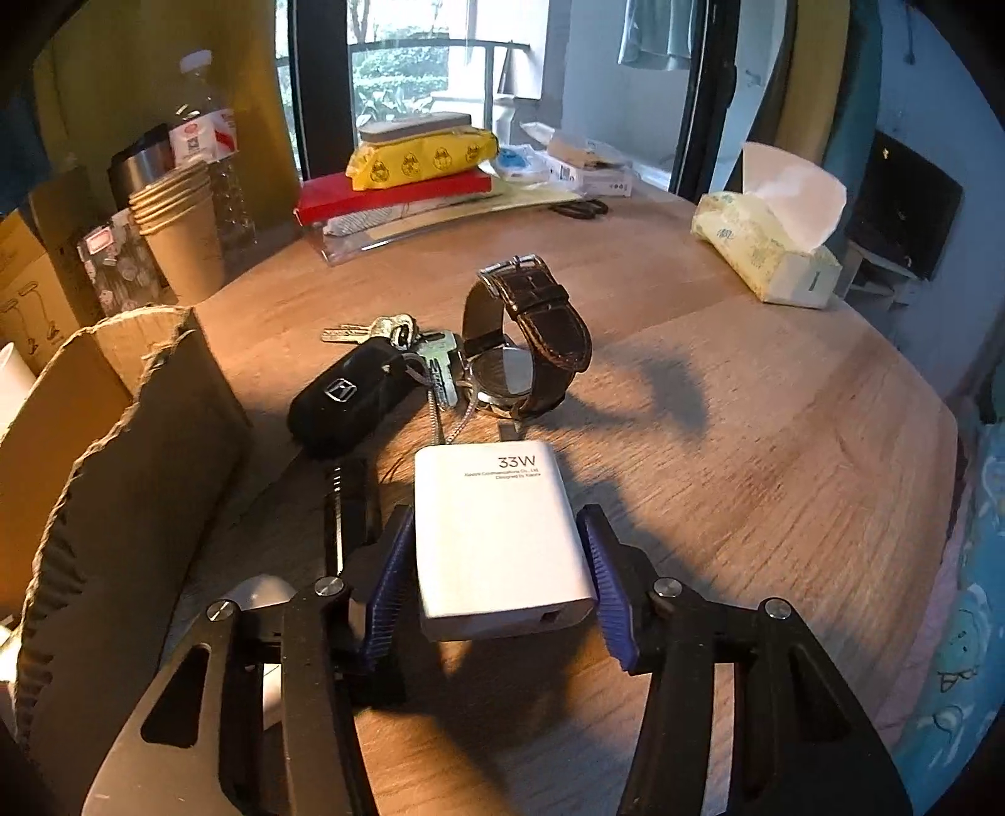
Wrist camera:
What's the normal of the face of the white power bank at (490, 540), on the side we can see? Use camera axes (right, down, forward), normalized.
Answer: [0.08, -0.69, -0.72]
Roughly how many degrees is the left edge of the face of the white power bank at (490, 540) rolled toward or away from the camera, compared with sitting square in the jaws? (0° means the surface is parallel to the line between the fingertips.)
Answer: 4 deg toward the camera
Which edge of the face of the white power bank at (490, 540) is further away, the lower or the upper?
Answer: the upper edge
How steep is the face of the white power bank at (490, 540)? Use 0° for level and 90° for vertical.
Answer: 5 deg
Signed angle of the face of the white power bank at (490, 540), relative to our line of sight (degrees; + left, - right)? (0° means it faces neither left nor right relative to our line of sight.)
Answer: -3
